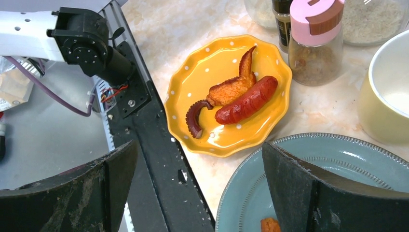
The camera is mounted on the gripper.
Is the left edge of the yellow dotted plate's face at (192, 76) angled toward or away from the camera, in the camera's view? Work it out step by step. Normal (right, down, forward): x=-0.42, y=-0.34, z=-0.84
Result: away from the camera
